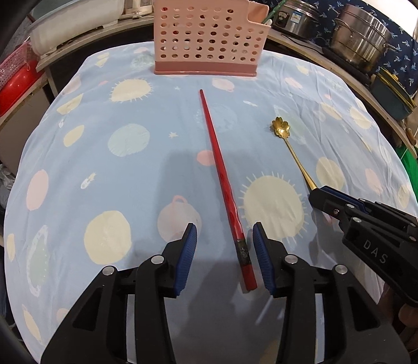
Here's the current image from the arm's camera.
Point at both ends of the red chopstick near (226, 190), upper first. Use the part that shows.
(200, 89) and (252, 290)
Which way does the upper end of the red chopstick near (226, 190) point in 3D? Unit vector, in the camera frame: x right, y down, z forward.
[-0.18, -0.86, 0.48]
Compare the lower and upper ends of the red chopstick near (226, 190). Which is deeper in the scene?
upper
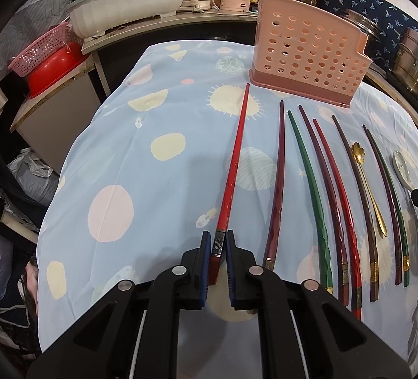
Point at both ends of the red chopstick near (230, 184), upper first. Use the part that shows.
(248, 83) and (209, 284)
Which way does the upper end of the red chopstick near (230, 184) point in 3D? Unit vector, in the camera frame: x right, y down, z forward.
[0.22, -0.86, 0.47]
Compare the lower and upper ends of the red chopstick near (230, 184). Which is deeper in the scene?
upper
